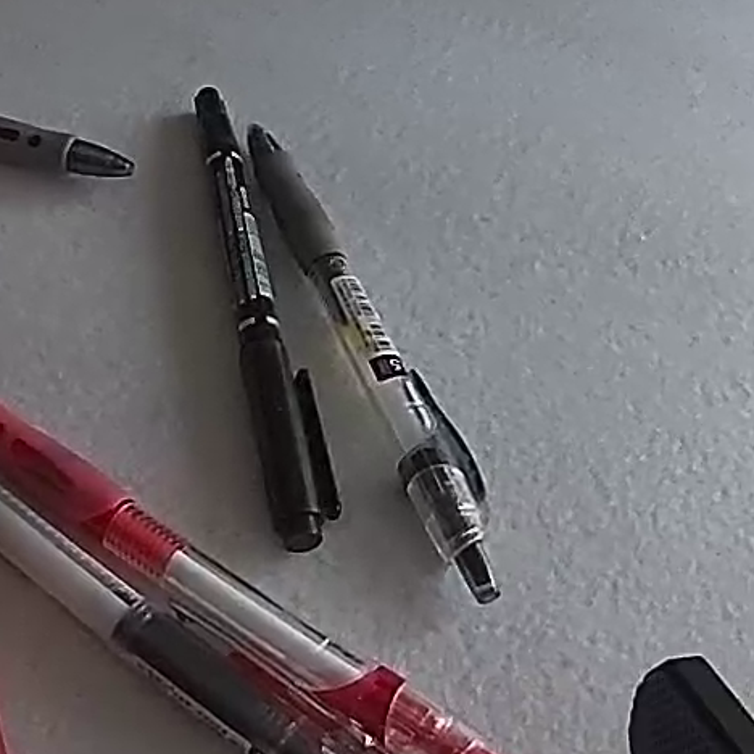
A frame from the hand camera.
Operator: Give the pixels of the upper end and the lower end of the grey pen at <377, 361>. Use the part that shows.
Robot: <251, 128> and <497, 598>
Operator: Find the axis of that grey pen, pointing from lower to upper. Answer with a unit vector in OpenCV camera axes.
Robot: x=-0.39, y=-0.75, z=0.54
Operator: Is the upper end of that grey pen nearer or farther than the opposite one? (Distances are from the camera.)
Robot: Farther.
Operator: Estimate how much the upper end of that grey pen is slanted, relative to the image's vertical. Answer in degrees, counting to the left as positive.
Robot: 28
